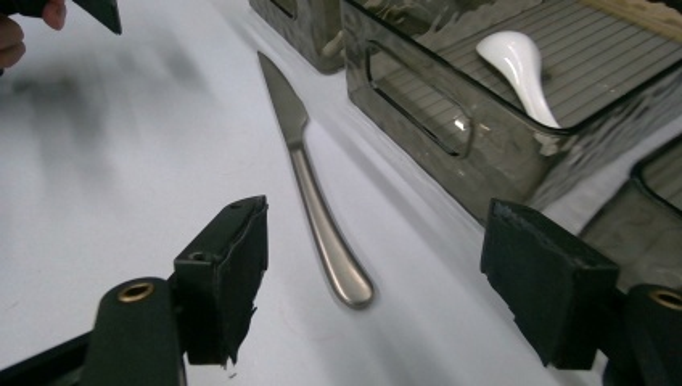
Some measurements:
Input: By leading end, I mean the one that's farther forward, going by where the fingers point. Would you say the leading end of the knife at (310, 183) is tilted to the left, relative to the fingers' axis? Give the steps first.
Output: Ends: upper (266, 50); lower (353, 311)
Axis, lower to upper (right, down, forward): (-0.30, -0.76, 0.58)
Fingers: (-0.01, -0.31, 0.95)
Result: Yes.
